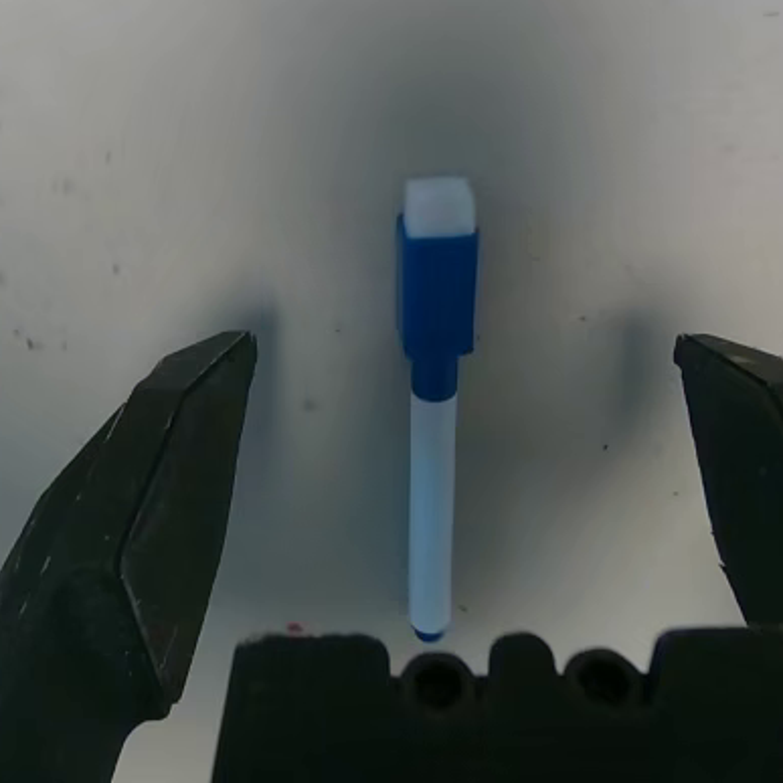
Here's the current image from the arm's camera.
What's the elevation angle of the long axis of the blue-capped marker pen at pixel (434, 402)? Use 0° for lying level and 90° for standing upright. 3 degrees.
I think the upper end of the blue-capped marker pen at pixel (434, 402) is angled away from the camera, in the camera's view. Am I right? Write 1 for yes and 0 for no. 0
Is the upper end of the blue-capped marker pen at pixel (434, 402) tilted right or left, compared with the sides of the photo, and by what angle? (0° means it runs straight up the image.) Right by 2 degrees.
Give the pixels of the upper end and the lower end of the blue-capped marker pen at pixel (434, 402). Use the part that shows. (441, 178) and (426, 640)
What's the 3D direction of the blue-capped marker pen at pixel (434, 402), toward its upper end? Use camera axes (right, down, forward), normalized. (0.00, -0.77, -0.63)
